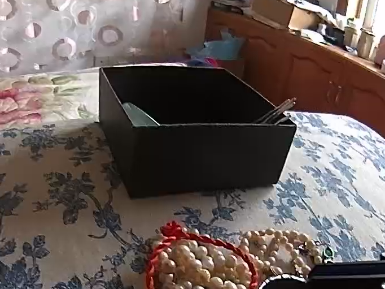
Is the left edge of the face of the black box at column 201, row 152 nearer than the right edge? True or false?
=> true
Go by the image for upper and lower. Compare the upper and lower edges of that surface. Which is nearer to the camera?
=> upper
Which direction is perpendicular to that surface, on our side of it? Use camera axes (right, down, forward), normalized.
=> [0.36, 0.51, -0.78]
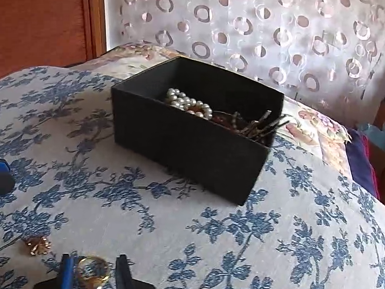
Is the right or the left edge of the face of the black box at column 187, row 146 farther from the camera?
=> left
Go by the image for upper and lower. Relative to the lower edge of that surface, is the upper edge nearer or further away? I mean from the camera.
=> nearer
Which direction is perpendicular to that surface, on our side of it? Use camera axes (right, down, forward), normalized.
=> [-0.42, 0.47, -0.78]
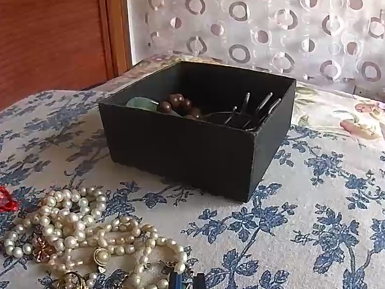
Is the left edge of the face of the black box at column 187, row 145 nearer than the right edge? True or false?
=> false
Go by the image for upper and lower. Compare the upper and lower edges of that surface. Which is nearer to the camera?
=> upper
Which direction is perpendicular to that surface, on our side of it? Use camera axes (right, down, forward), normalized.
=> [-0.47, 0.46, -0.75]
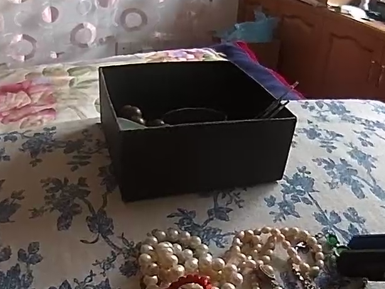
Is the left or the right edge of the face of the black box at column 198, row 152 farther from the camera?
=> right
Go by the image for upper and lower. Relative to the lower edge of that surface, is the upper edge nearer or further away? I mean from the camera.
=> nearer
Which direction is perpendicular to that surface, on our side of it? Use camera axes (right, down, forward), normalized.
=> [0.31, 0.51, -0.81]
